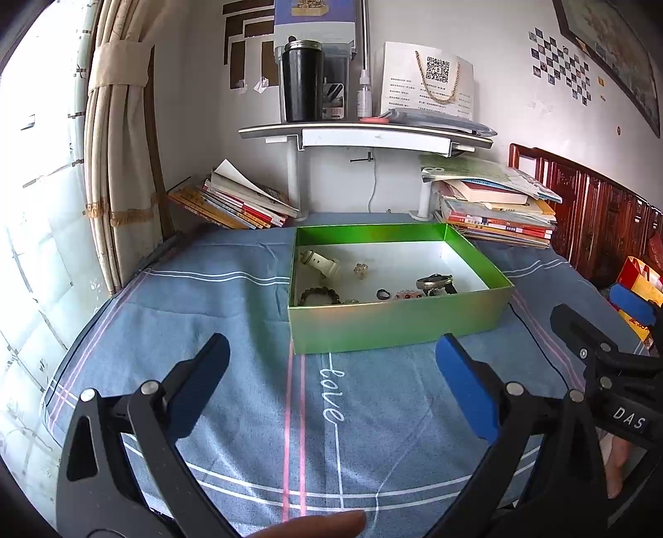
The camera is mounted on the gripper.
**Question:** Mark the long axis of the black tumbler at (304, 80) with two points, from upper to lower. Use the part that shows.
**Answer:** (305, 40) and (304, 121)

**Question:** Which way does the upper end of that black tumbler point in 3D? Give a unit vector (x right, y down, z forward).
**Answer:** [0.01, -0.82, -0.57]

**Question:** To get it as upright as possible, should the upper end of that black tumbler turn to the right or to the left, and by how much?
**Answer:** Turn it to the left by 1 deg.

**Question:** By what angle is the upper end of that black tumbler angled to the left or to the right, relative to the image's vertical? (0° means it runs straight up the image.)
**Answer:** 0 deg.

